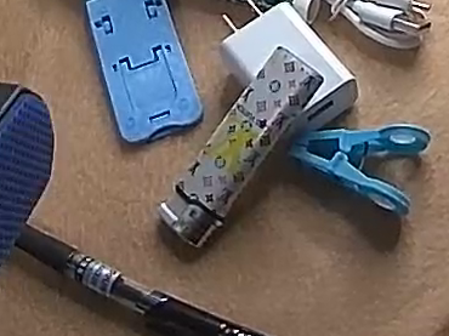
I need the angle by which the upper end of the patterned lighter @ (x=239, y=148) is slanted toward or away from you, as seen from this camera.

13 degrees toward me.

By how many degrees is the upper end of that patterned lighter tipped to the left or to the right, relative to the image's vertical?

37 degrees to the right.

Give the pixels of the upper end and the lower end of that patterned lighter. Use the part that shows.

(x=303, y=61) and (x=174, y=233)

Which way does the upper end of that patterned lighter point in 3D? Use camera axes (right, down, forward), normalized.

[0.58, -0.77, -0.25]

